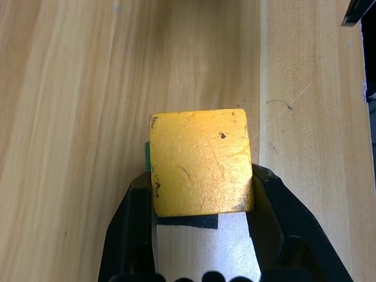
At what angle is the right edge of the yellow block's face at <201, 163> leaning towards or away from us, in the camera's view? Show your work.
Normal (right, down, forward): x=0.03, y=-0.20, z=-0.98
Result: away from us by 4 degrees
